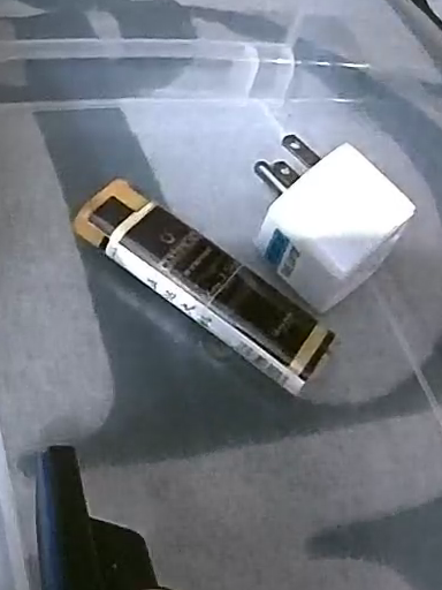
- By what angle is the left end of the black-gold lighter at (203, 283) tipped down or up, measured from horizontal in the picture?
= 35 deg up
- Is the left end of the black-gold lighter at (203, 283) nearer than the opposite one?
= No
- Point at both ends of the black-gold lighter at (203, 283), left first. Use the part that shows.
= (84, 201) and (318, 367)
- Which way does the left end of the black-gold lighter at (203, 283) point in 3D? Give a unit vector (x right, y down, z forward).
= [-0.81, -0.57, 0.12]
